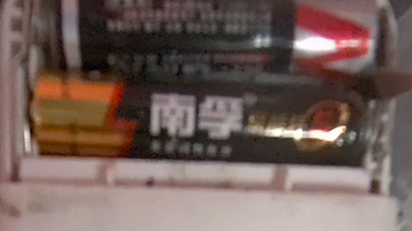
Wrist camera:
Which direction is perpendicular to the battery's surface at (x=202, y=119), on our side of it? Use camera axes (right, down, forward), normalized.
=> (0.09, -0.23, -0.97)
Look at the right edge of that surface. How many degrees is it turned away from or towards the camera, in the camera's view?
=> away from the camera by 5 degrees
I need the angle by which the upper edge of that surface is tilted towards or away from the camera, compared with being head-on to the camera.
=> away from the camera by 13 degrees
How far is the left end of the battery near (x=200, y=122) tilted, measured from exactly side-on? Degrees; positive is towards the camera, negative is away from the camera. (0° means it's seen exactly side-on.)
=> 5
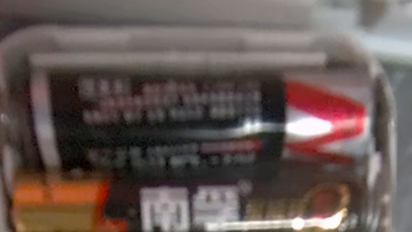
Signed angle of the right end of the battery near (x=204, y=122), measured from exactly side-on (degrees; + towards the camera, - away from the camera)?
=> -6
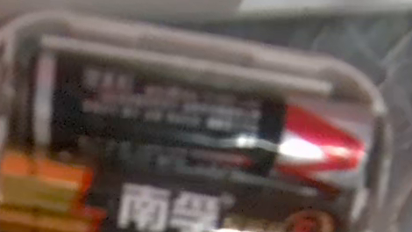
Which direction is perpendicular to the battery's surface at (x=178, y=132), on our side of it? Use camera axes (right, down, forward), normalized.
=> (0.21, -0.29, -0.93)
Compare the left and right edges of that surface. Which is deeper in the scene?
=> the right edge
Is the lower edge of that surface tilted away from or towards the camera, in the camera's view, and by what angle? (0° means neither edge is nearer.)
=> towards the camera by 16 degrees
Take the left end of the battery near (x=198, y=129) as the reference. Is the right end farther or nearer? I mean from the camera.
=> farther
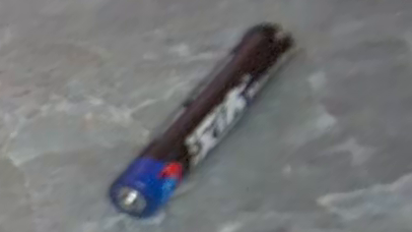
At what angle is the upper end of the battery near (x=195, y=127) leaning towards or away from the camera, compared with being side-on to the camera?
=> away from the camera by 39 degrees
